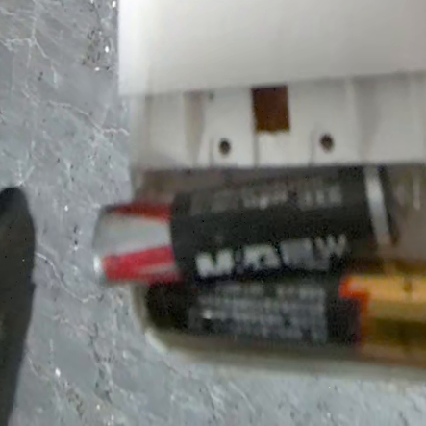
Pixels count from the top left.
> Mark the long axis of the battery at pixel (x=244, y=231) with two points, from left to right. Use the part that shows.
(x=92, y=252) and (x=391, y=211)
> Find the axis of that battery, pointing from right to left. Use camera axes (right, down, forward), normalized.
[-0.95, 0.10, 0.29]
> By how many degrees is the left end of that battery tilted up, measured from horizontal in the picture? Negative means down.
-8
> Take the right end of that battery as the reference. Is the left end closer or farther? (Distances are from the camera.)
farther
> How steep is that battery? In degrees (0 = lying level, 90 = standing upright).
19 deg
